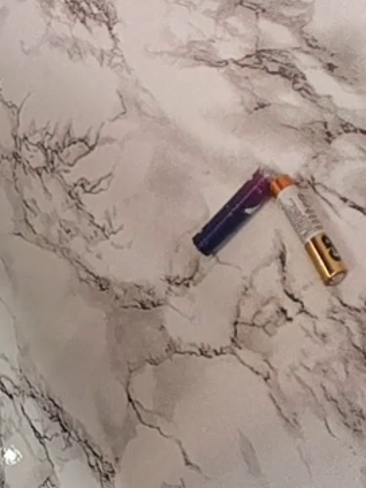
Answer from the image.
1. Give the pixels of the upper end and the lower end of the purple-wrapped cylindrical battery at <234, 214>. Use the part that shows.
<268, 177> and <199, 250>
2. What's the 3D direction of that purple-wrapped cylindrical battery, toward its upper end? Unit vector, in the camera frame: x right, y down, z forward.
(0.66, -0.66, -0.35)
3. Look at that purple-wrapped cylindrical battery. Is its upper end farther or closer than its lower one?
Closer
